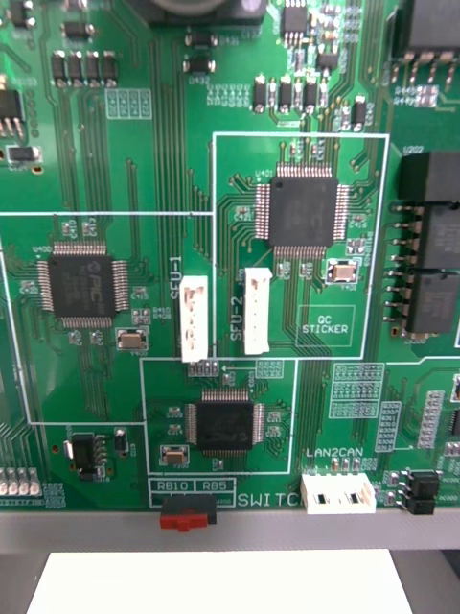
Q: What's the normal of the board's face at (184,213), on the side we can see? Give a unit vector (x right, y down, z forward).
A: x=0.03, y=0.29, z=-0.96
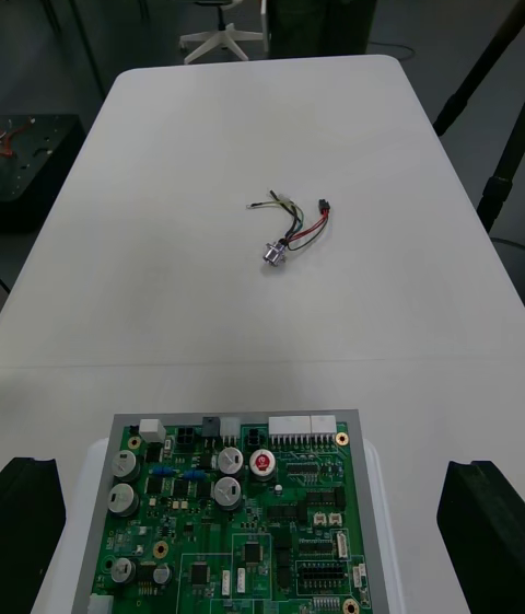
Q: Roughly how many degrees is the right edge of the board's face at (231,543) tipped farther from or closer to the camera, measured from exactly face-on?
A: 7 degrees closer
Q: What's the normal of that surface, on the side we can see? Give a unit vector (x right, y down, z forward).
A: x=-0.06, y=-0.58, z=-0.81
